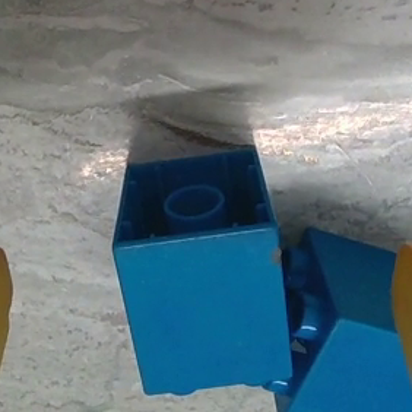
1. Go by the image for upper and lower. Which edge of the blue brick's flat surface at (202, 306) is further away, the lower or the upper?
lower
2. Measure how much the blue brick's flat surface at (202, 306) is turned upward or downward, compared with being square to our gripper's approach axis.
8 degrees up
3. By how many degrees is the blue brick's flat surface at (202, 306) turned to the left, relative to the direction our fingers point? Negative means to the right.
-1
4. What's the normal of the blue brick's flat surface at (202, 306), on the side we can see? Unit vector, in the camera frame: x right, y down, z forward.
x=0.03, y=0.52, z=-0.85
